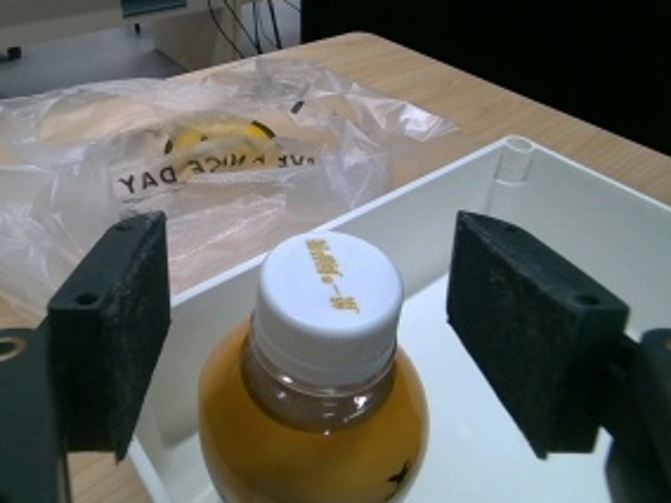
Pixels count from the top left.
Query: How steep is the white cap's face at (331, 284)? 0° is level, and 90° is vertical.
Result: 4°
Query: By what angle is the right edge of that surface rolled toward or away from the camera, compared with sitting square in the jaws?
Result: Away from the camera by 2°
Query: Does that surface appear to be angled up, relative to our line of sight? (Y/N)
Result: Y
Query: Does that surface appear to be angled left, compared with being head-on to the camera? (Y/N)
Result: N
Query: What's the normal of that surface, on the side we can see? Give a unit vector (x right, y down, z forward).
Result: (0.14, -0.69, -0.71)
